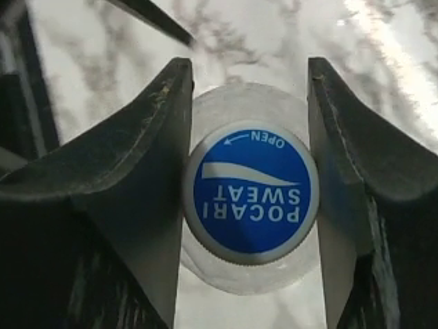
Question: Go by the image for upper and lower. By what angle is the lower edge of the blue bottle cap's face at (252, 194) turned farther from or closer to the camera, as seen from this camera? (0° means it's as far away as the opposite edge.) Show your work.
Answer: Normal (right, down, forward): x=-0.01, y=0.05, z=-1.00
Result: Farther by 6 degrees.

